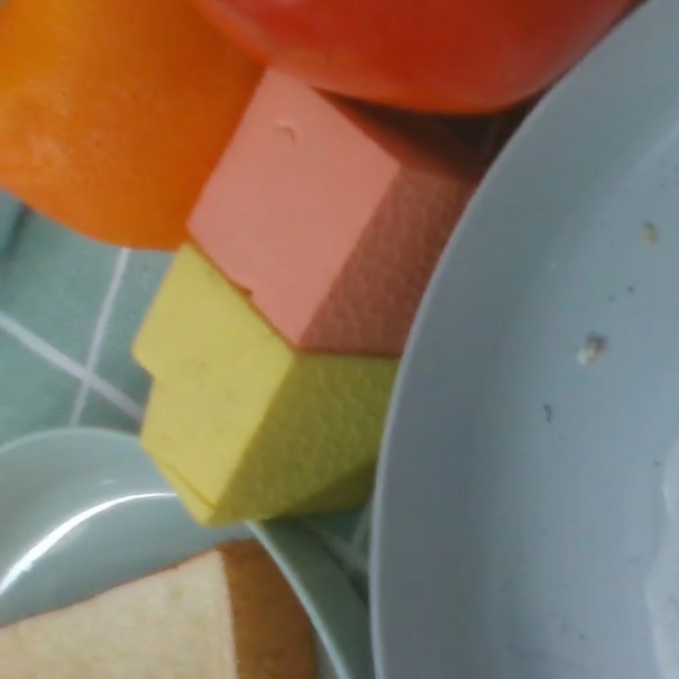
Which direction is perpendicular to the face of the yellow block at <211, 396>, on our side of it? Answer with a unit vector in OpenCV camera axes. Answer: [-0.74, -0.04, -0.67]
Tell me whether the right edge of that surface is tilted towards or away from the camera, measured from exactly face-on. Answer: towards
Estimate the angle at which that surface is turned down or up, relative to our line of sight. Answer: 1° up
